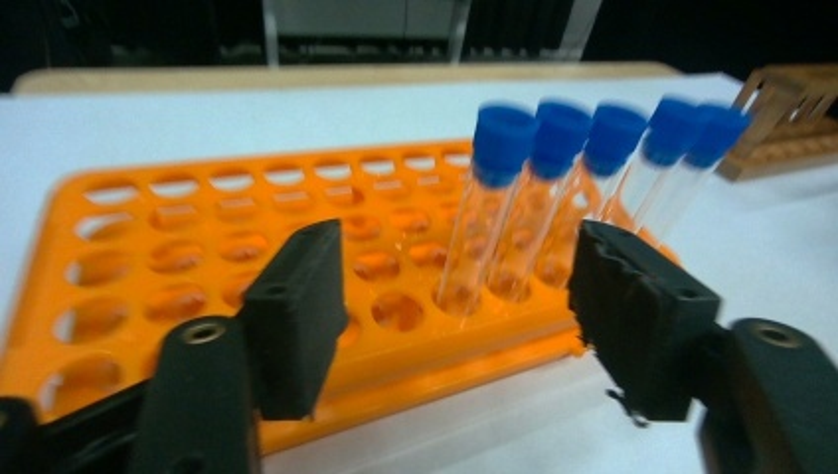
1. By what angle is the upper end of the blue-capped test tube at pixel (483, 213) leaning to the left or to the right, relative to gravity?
1 deg right.
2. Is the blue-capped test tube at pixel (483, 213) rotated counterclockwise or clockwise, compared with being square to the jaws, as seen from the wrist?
CW.
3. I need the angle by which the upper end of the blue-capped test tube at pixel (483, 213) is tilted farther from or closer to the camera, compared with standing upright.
2 deg closer.
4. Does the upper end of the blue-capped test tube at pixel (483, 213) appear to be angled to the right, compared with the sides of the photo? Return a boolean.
True
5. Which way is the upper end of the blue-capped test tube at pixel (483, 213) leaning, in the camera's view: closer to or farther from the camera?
Closer.
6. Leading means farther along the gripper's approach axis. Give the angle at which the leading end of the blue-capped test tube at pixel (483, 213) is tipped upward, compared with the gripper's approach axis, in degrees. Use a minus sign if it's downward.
-64
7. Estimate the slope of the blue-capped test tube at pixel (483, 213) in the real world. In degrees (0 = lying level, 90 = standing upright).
88 deg.
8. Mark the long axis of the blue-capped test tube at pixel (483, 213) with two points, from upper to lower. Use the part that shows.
(517, 108) and (451, 313)
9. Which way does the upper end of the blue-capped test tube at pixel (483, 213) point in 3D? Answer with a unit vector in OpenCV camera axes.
x=0.14, y=-0.72, z=-0.68
